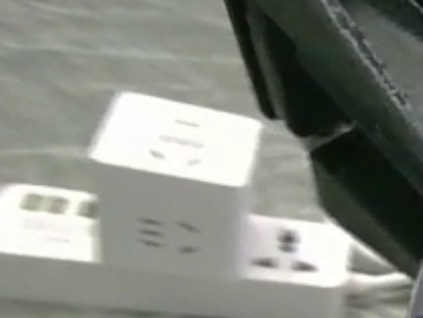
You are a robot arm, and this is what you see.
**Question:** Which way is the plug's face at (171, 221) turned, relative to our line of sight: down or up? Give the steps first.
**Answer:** Normal (right, down, forward): x=-0.14, y=0.60, z=-0.79
Result: down

